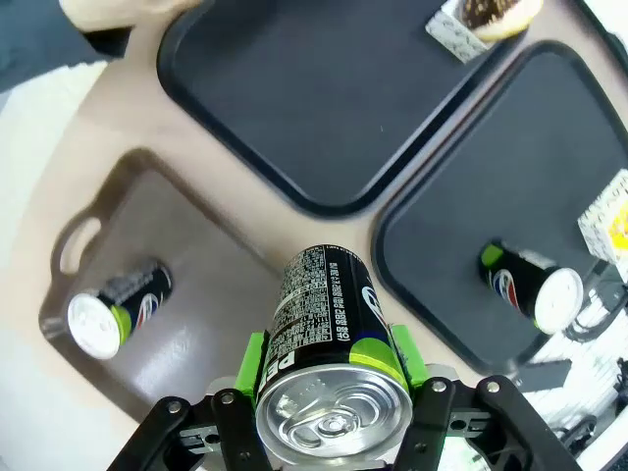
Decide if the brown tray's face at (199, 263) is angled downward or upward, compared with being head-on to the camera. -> downward
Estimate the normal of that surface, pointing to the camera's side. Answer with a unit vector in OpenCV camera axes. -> [0.00, 0.22, -0.98]
